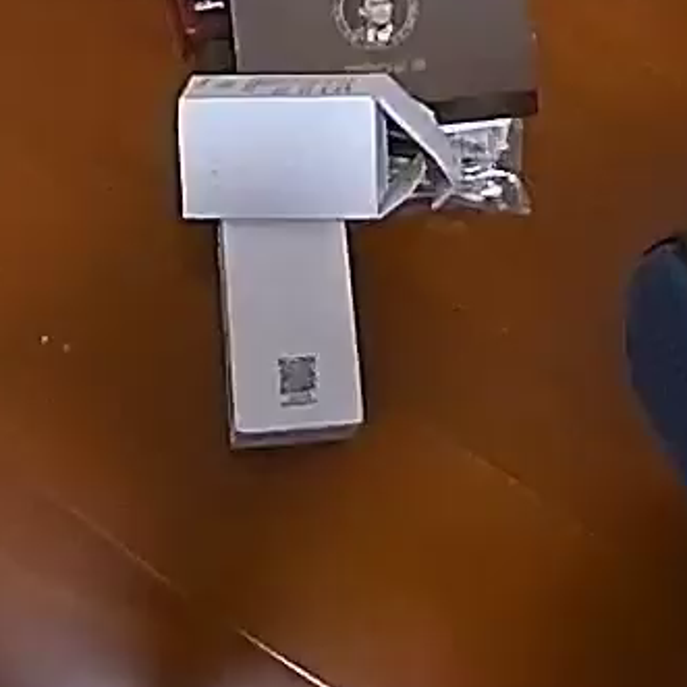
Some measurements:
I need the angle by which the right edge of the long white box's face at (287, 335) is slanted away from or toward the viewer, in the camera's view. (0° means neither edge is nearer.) away by 4 degrees
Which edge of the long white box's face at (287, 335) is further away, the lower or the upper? upper
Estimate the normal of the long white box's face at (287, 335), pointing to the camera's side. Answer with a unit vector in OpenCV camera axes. x=0.11, y=-0.19, z=-0.98
